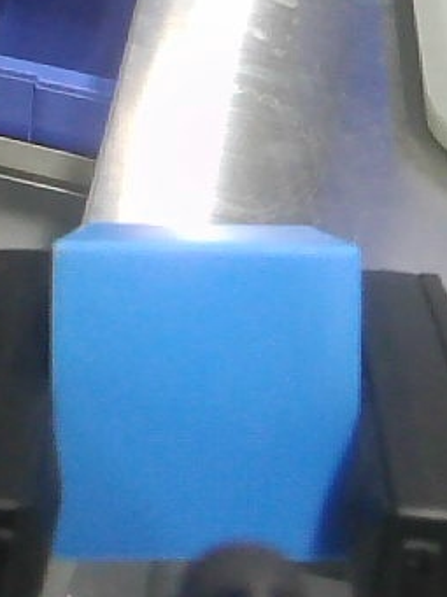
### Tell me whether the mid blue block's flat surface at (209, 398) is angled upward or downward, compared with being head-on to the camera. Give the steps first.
Normal (right, down, forward): x=0.05, y=0.29, z=-0.96
Result: Down

